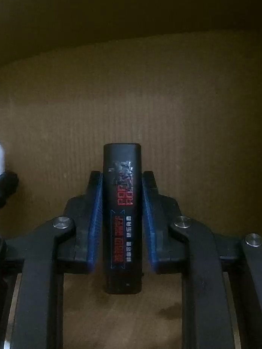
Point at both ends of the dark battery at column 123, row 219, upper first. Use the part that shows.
column 121, row 143 and column 125, row 294
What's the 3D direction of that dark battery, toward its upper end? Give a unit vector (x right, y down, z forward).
(-0.02, -1.00, -0.04)
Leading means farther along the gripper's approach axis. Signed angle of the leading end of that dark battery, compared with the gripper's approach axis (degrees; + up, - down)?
64
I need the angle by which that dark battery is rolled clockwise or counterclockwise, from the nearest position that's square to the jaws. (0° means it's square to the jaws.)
Counterclockwise by 2 degrees
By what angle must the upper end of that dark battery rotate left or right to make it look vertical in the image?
Turn it right by 1 degree
